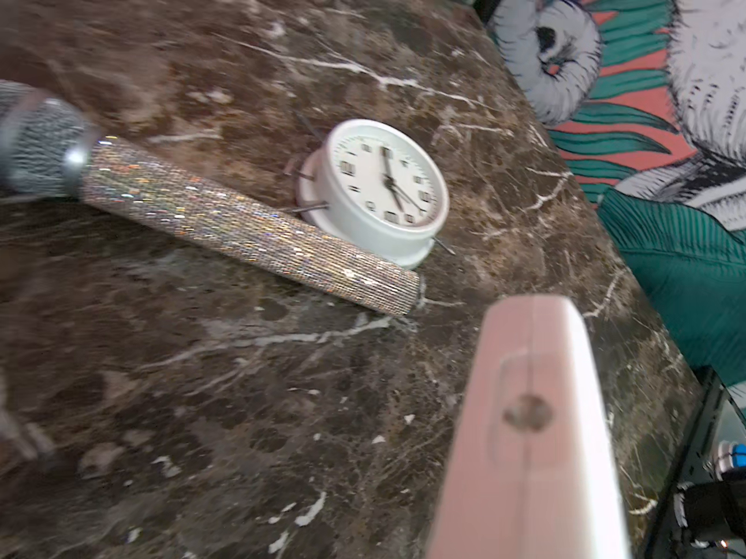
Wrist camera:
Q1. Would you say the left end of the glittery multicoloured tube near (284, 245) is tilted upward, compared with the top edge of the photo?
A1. Yes

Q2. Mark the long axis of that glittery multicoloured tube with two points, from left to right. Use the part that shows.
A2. (86, 161) and (417, 301)

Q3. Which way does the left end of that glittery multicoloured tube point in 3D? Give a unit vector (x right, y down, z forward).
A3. [-0.90, -0.37, -0.21]

